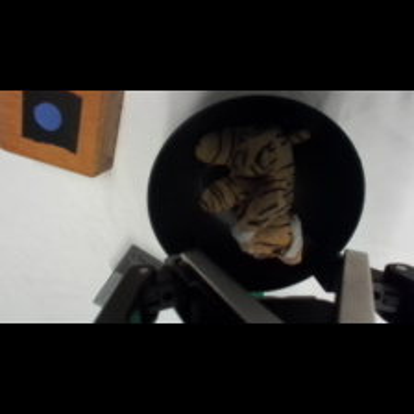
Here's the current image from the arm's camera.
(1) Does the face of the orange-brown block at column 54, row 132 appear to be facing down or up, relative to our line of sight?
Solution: Down.
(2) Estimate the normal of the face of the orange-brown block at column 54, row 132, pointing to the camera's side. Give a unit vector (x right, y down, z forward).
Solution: x=-0.06, y=0.39, z=-0.92
